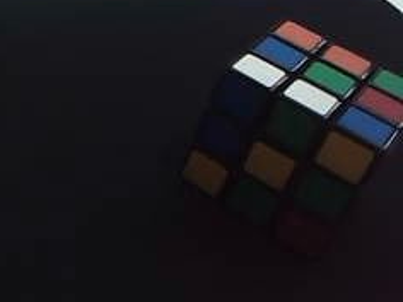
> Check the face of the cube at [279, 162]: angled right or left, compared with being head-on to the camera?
left
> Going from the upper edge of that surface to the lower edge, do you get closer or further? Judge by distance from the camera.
further
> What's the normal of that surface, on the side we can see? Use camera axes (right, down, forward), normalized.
[-0.42, 0.43, -0.80]
